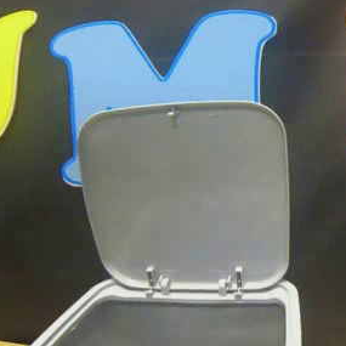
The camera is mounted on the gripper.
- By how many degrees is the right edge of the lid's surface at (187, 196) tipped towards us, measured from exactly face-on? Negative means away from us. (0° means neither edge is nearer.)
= 10
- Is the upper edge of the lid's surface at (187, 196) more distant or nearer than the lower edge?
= nearer
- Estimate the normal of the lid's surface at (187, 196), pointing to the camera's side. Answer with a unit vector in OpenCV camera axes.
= x=-0.21, y=0.21, z=-0.95
